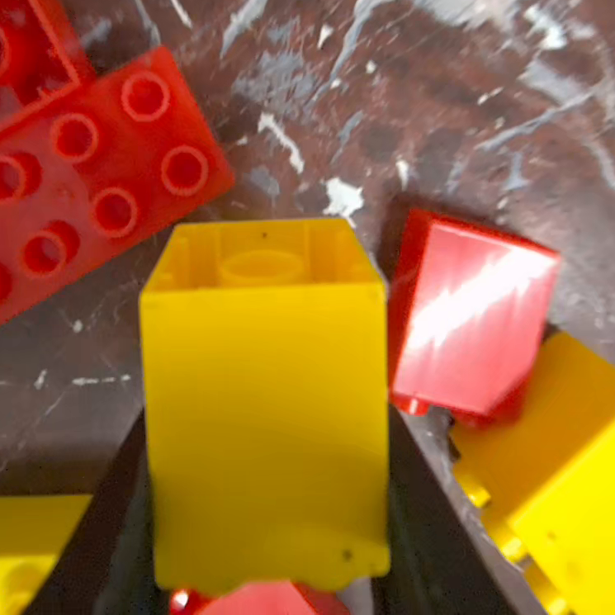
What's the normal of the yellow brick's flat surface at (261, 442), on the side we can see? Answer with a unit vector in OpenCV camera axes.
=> (0.08, 0.36, -0.93)
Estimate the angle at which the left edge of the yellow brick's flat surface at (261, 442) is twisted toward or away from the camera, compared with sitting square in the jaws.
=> toward the camera by 1°
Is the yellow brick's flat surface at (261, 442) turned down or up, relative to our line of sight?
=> down
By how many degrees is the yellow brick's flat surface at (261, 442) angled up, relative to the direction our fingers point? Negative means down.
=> 23
